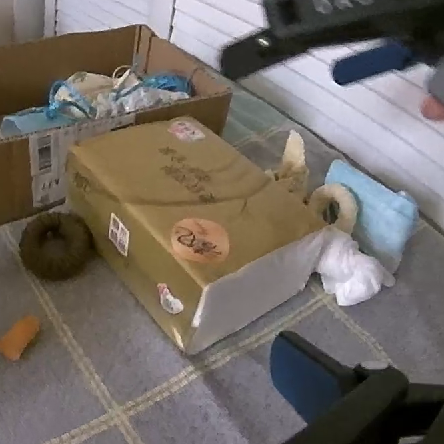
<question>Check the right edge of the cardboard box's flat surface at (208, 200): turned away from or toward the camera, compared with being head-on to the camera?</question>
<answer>Away</answer>
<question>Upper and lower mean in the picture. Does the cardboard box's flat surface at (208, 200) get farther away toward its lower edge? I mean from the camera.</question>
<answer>No</answer>
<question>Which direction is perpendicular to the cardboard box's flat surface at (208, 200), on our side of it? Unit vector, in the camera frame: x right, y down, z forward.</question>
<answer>[0.21, -0.73, -0.65]</answer>
